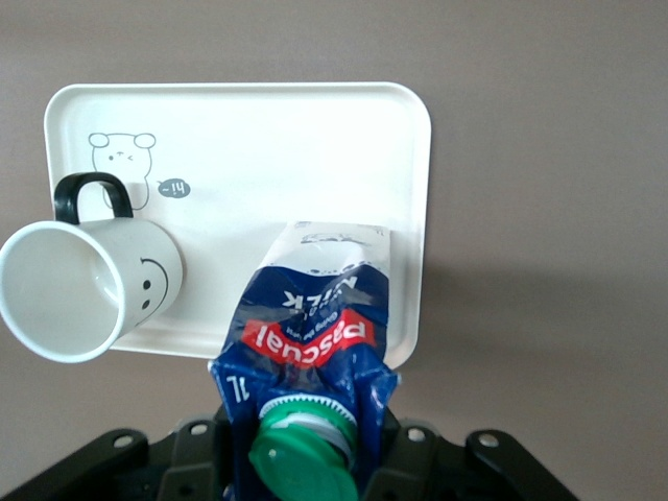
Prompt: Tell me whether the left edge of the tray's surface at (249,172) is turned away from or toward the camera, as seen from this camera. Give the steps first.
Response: Normal (right, down, forward): (-0.14, 0.17, -0.97)
Result: Away from the camera.

